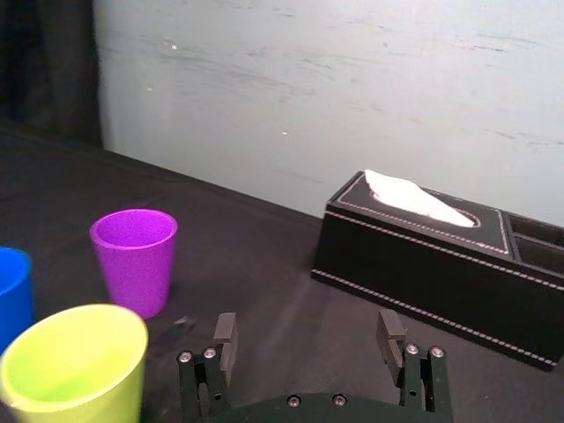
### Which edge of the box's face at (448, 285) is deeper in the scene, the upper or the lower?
Lower.

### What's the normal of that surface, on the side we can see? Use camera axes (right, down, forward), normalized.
(-0.46, 0.36, -0.81)

